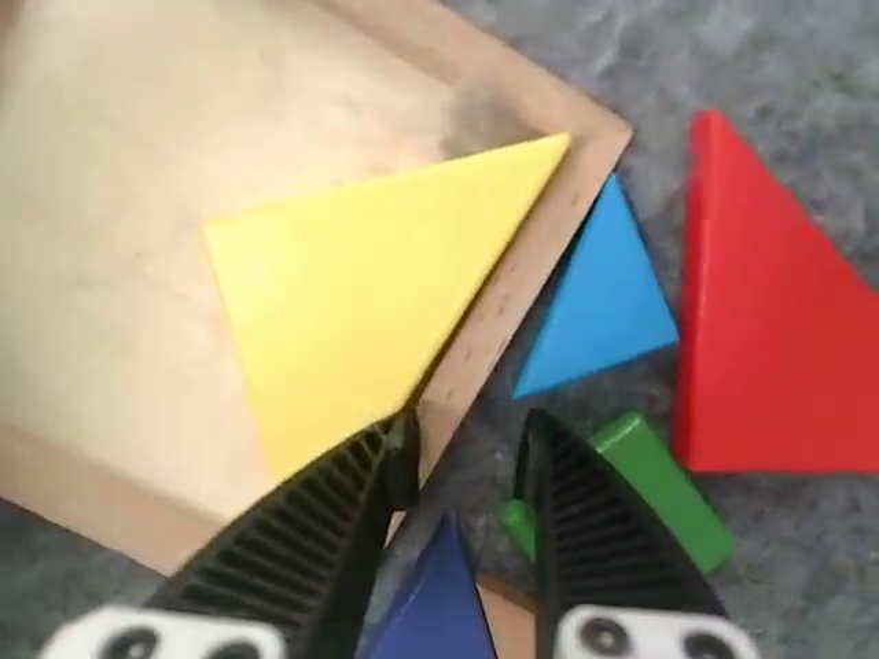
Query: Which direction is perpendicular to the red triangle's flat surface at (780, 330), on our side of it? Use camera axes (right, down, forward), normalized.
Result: (0.00, 0.16, -0.99)
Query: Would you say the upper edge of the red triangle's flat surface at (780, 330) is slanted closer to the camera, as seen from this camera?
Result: Yep.
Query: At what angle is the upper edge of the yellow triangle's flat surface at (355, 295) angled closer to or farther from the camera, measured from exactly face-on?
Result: 5 degrees closer.
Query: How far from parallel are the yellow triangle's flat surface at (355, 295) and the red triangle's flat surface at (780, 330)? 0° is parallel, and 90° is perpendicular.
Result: 3 degrees.
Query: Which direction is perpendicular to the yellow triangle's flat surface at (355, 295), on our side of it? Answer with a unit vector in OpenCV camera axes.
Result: (-0.05, 0.14, -0.99)
